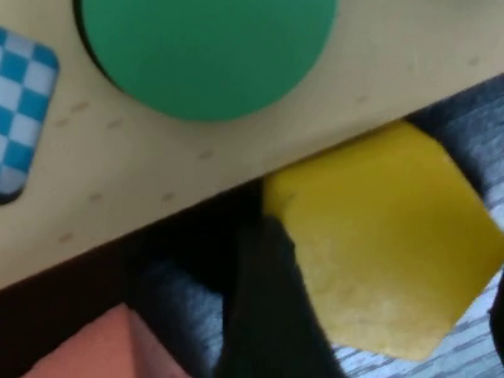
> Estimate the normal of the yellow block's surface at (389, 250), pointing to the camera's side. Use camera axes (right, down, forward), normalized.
[0.18, 0.27, -0.94]
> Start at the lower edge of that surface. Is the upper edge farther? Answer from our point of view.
no
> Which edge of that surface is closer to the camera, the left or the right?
the left edge
